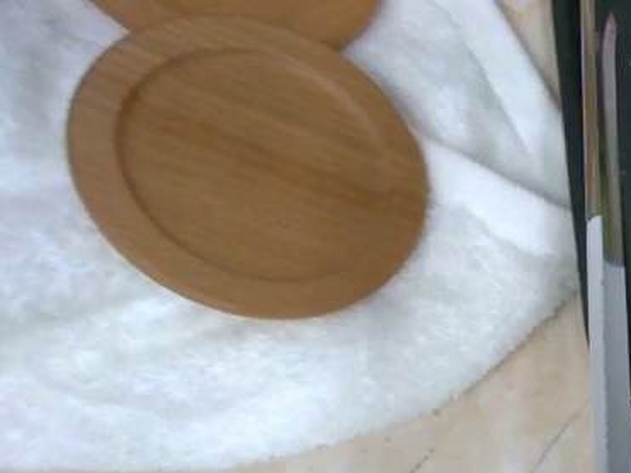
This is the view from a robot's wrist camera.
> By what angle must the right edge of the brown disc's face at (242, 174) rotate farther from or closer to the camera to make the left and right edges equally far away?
Turn it 3 deg closer to the camera.
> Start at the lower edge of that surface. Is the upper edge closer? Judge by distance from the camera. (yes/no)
No.
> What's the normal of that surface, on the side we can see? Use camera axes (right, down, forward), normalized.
x=0.11, y=-0.28, z=-0.96
